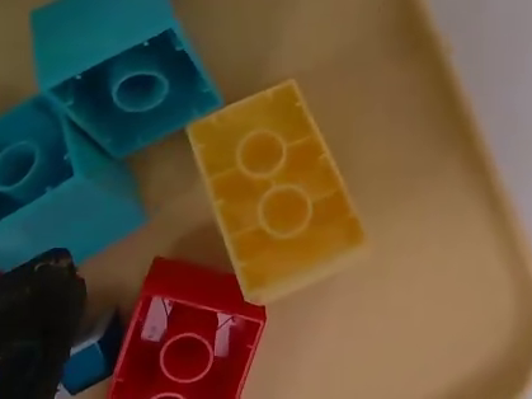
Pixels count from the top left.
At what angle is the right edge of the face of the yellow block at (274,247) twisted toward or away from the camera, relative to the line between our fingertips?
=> 5 degrees toward
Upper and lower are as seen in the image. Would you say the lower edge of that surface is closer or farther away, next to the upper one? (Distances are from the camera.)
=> closer
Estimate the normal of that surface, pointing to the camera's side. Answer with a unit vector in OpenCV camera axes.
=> x=-0.18, y=-0.34, z=-0.92
